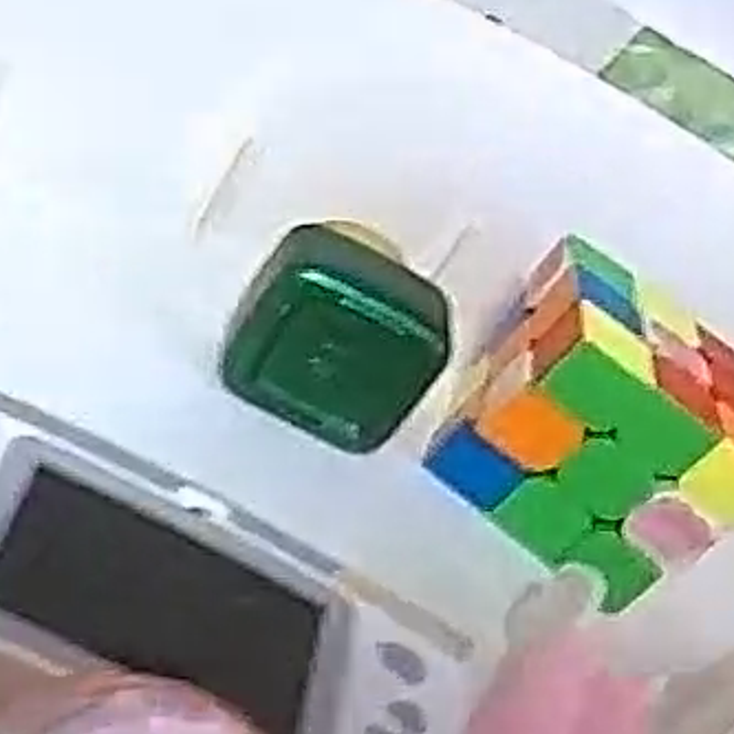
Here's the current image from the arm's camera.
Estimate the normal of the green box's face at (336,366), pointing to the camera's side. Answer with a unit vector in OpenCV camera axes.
[-0.04, 0.50, -0.86]
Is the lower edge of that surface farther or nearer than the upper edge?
Farther
